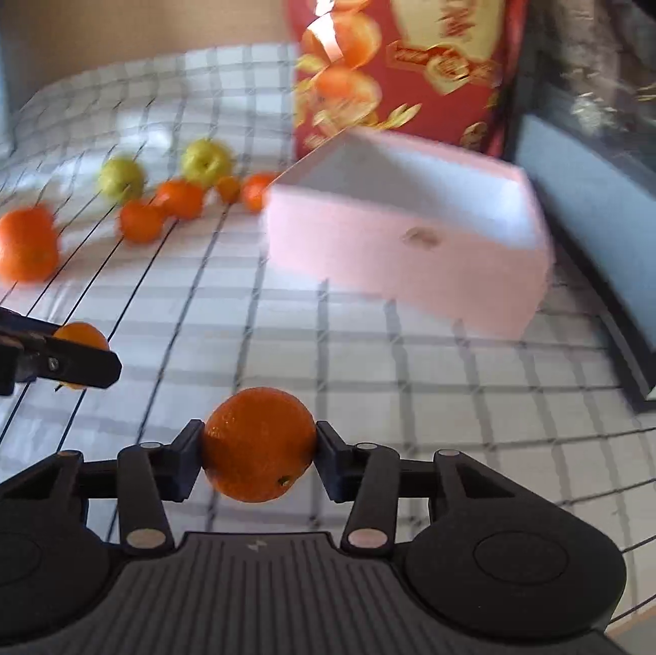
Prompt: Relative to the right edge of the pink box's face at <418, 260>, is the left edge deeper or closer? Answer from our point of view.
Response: Deeper.

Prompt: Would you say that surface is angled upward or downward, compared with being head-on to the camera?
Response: Down.

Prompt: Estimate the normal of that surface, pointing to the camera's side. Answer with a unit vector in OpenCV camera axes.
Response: (-0.35, 0.62, -0.71)

